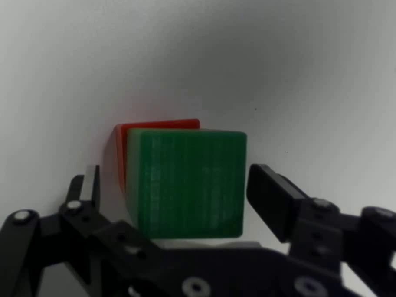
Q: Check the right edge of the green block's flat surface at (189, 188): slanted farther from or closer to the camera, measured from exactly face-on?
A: farther
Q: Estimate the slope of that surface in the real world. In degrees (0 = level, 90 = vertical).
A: 4°
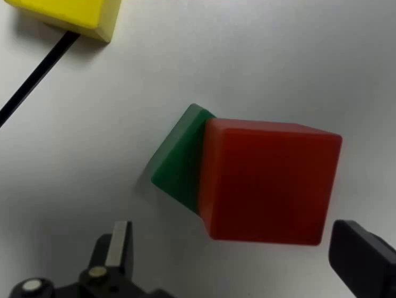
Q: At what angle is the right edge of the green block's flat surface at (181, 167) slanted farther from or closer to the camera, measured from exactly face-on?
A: 5° farther
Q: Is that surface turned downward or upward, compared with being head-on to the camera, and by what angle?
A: 12° down
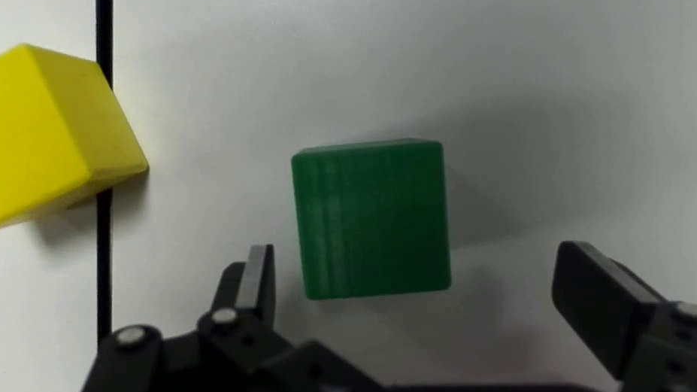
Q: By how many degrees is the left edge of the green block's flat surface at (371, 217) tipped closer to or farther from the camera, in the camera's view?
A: 4° closer
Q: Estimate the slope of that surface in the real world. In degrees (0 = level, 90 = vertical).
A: 0°
